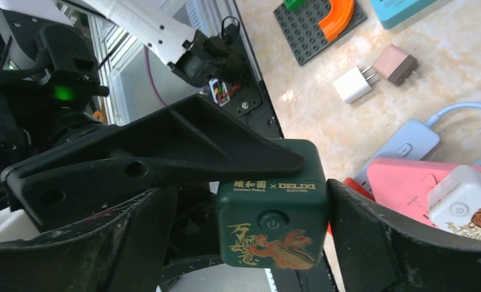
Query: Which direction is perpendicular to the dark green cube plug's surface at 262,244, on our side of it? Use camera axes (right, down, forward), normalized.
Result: x=-0.09, y=0.54, z=-0.84
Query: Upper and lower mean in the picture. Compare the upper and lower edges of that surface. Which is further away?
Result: The lower edge.
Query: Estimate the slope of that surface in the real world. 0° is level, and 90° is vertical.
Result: 45 degrees.
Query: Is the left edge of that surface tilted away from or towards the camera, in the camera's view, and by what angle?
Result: 2 degrees away from the camera.
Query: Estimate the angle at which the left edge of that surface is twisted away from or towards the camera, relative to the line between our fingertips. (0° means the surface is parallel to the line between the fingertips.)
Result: 2 degrees away from the camera.
